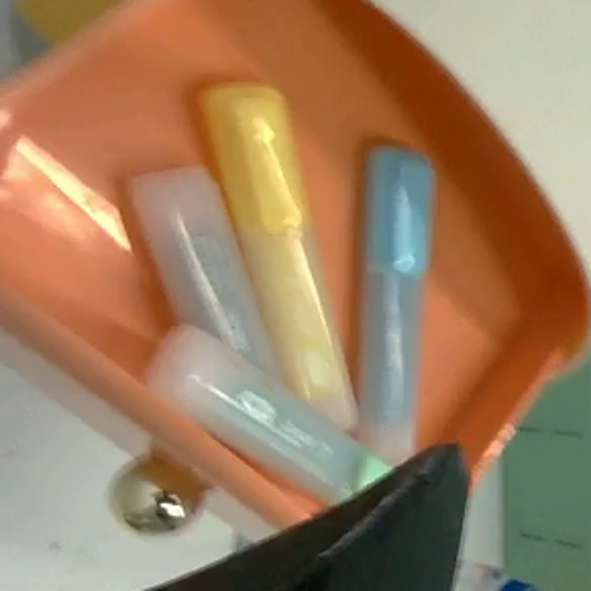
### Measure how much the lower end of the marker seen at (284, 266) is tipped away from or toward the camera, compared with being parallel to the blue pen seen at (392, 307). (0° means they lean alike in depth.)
8 degrees away

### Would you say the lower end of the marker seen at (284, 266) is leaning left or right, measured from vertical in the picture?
Right

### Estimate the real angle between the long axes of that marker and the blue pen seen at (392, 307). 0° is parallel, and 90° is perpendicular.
19 degrees

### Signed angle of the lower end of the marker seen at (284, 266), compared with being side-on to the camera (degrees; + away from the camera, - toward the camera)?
6

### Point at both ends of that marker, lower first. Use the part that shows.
(327, 433) and (238, 84)

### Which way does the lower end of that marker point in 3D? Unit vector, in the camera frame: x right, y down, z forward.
[0.21, 0.97, 0.14]

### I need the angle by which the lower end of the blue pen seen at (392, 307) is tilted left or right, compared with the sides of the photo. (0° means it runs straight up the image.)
4 degrees left

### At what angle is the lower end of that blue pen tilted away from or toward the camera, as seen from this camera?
0 degrees

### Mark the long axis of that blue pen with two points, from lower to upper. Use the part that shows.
(381, 463) and (404, 148)

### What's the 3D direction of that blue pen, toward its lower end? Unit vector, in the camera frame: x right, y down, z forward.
[-0.08, 1.00, 0.00]

